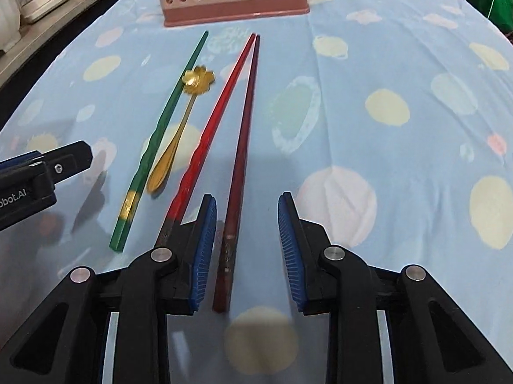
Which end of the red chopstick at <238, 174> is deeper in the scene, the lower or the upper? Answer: Upper.
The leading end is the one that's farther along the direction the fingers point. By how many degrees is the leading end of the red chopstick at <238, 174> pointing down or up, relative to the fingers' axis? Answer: 35 degrees up.
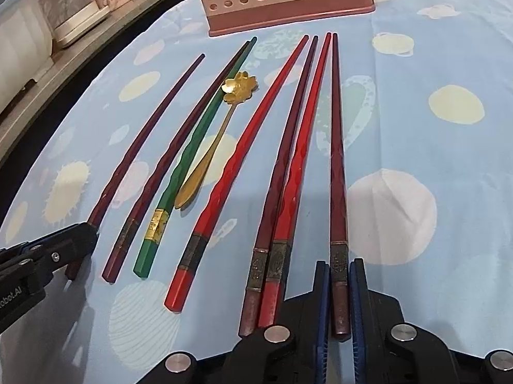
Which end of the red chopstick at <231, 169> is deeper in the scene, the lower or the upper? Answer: Upper.
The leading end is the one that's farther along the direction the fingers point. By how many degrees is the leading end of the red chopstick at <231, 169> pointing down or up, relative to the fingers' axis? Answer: 40 degrees up.
